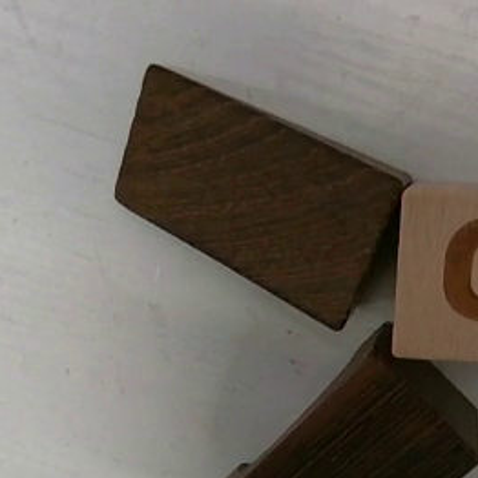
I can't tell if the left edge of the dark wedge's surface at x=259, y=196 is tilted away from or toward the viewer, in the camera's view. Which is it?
Away from the viewer.
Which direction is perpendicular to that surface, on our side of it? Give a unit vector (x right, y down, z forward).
x=-0.60, y=-0.04, z=-0.80
